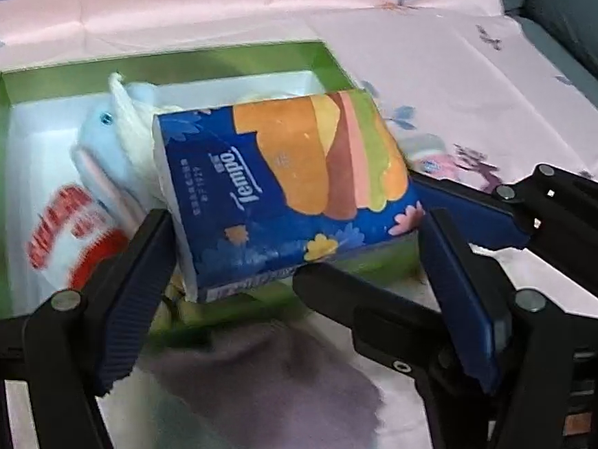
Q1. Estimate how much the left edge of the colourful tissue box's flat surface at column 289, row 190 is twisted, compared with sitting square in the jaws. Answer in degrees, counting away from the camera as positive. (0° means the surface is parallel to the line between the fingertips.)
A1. -16

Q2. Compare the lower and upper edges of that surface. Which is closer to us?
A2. the lower edge

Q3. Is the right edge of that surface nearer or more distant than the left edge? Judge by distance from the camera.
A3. more distant

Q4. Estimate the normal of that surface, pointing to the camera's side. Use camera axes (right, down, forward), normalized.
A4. [0.28, -0.26, -0.92]

